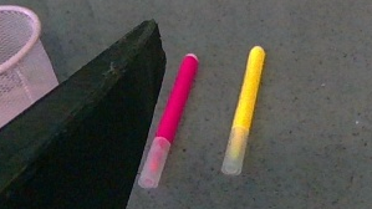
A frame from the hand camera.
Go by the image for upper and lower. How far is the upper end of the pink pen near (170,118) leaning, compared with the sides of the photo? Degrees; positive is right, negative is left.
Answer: 19
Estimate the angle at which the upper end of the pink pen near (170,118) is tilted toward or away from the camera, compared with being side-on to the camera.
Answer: away by 36 degrees
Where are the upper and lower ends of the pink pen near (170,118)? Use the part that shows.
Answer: (192,54) and (146,188)
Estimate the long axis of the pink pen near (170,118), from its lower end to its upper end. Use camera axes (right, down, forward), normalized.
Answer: x=0.23, y=-0.77, z=0.60
